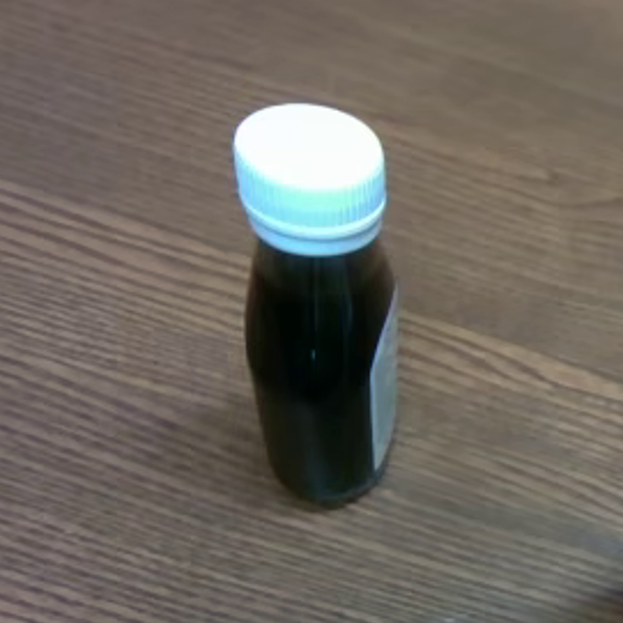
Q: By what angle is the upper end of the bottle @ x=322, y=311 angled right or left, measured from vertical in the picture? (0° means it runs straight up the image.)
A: Left by 4°
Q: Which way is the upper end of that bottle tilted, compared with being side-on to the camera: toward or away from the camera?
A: Toward the camera
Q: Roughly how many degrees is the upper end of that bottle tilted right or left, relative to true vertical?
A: Right by 1°
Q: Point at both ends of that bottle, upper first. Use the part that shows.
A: x=307, y=104 and x=337, y=504
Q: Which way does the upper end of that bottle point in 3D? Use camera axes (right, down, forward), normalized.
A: x=-0.04, y=-0.82, z=-0.57
